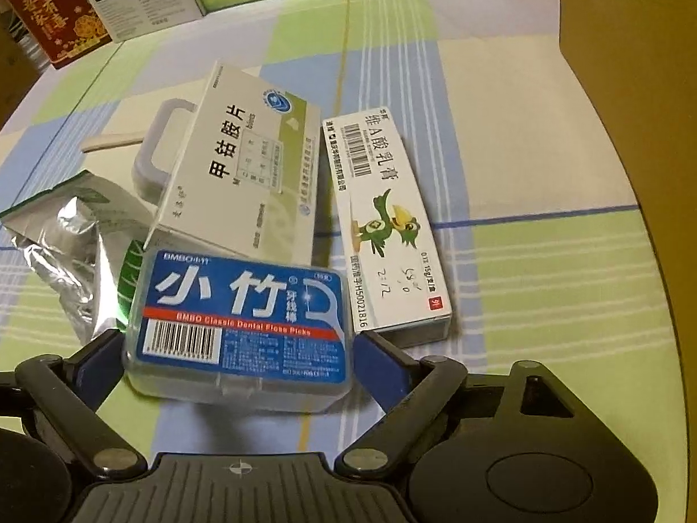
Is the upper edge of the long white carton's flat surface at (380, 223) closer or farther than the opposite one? Farther
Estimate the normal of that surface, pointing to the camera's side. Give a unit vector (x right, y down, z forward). [-0.14, -0.51, -0.85]
